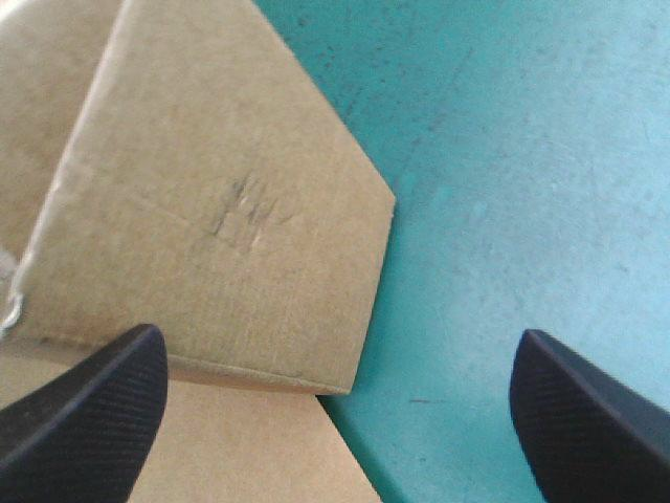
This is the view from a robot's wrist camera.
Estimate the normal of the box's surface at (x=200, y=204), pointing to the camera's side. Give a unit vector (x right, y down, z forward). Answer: [0.88, 0.14, -0.45]
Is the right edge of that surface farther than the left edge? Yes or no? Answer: yes
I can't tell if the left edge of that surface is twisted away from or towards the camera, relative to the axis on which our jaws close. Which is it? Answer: towards the camera
